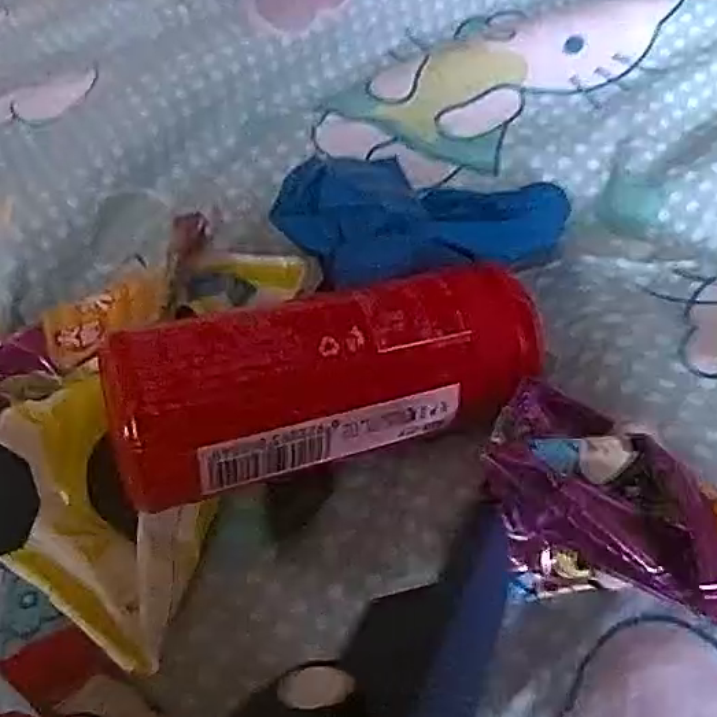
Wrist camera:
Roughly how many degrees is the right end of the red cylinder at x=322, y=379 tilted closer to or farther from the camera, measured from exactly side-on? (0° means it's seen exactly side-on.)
farther by 20°
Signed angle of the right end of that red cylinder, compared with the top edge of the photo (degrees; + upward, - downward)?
14
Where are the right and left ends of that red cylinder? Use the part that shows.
x=539, y=326 and x=109, y=434
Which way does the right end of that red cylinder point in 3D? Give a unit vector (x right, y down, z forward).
x=0.91, y=-0.22, z=0.36
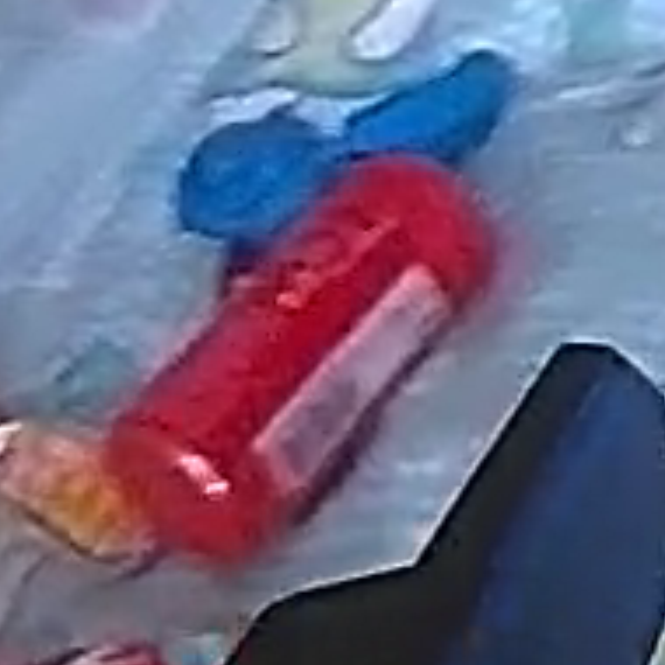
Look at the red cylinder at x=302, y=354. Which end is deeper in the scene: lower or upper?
upper
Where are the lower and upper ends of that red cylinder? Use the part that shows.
x=153, y=531 and x=455, y=179
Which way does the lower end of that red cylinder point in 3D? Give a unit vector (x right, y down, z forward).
x=-0.55, y=0.62, z=-0.55
